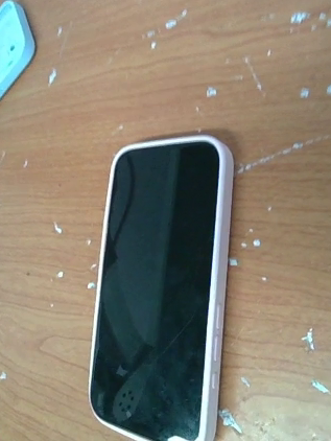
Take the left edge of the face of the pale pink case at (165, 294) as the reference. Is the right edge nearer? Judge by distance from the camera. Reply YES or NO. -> YES
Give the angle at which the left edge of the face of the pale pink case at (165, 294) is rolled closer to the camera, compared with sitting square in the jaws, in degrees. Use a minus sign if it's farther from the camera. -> -36
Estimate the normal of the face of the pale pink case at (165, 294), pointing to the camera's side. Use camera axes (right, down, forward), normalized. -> x=-0.59, y=-0.12, z=-0.80
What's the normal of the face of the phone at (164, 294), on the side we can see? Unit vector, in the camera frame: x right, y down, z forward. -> x=-0.59, y=-0.12, z=-0.80
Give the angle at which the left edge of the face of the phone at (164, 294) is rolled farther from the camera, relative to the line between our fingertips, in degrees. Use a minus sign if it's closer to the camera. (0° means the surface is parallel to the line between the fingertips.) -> 36
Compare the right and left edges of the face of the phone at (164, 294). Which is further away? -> The left edge
